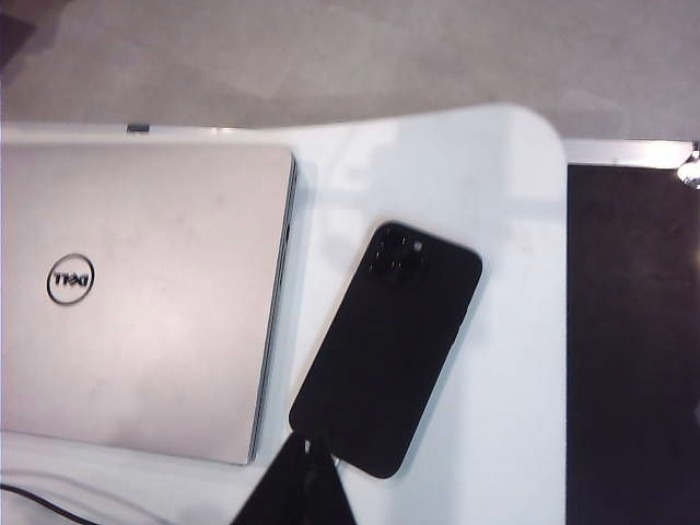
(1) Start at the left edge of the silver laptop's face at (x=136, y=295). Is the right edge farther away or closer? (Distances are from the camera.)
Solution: Closer.
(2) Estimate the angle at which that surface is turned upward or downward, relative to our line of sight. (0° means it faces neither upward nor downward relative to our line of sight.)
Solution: Upward by 14°.
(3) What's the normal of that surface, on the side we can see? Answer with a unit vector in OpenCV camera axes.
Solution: (-0.19, -0.26, -0.95)
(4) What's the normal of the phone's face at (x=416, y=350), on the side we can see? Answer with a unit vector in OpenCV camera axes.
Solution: (-0.18, -0.26, -0.95)
